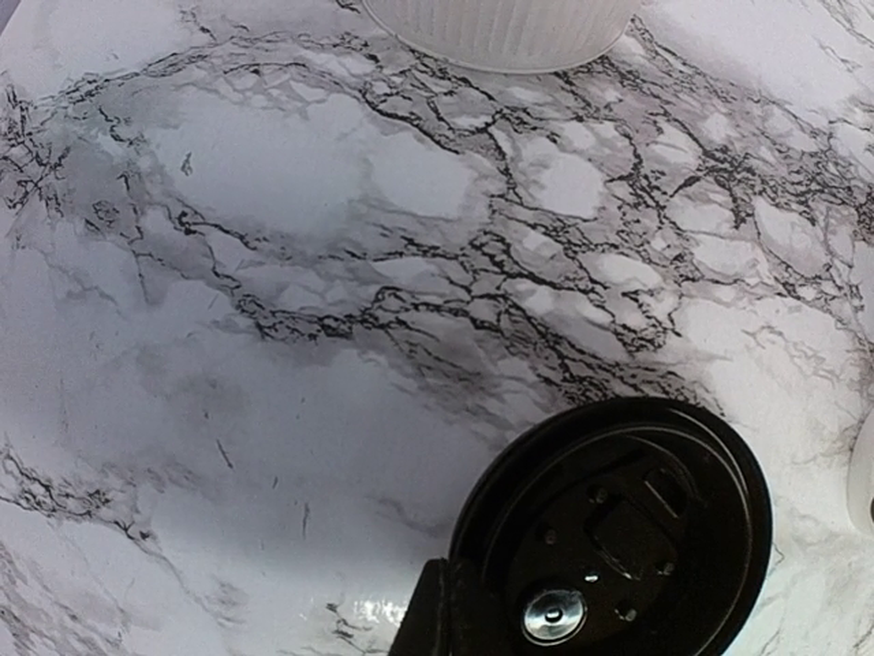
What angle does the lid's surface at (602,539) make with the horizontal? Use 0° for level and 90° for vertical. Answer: 6°
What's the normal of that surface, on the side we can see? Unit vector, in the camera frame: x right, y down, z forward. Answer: (-0.01, 0.01, -1.00)
